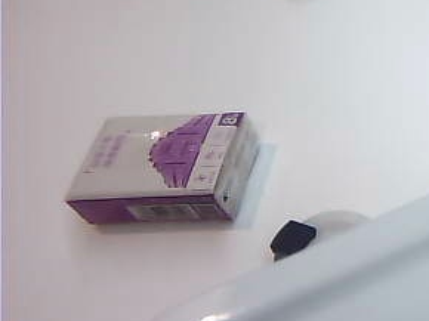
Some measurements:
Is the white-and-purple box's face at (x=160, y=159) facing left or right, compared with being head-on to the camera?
Left
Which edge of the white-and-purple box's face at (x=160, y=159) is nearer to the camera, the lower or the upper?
The lower edge
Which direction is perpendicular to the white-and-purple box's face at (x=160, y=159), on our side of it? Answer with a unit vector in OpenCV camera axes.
(-0.36, -0.62, -0.69)
